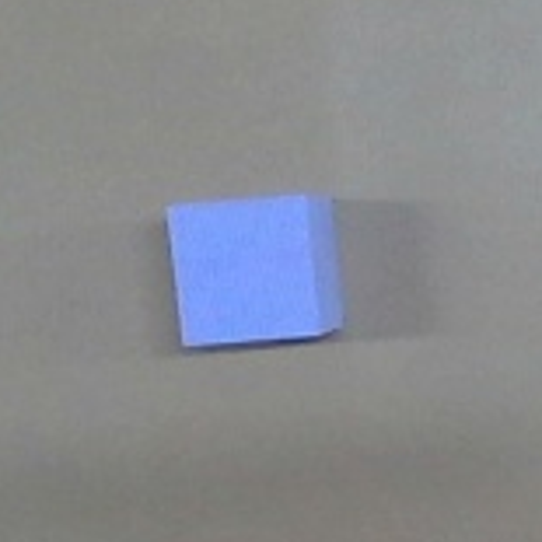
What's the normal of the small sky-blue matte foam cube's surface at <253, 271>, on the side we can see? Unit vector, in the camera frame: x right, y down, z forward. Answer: [-0.22, -0.01, -0.98]
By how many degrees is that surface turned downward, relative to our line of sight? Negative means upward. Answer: -1
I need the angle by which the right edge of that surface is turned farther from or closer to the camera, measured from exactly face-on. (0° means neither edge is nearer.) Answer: 13° closer.
